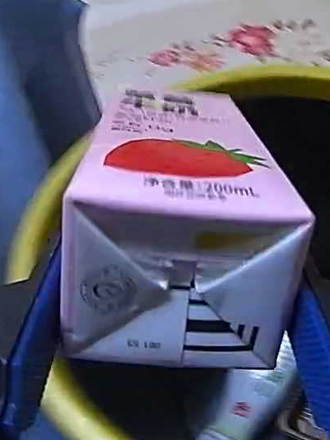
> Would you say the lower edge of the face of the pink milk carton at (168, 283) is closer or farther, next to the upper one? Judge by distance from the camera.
farther
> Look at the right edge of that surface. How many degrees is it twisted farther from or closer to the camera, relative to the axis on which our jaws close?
farther by 2°
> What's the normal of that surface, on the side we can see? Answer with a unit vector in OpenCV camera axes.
(0.02, 0.34, -0.94)
